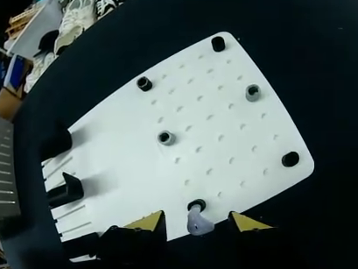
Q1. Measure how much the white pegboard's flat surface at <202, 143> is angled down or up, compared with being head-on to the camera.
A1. 9° up

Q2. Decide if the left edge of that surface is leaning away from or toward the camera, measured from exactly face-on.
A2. Away

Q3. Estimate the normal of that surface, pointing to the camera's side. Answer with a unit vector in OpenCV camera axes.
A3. [-0.31, -0.20, -0.93]

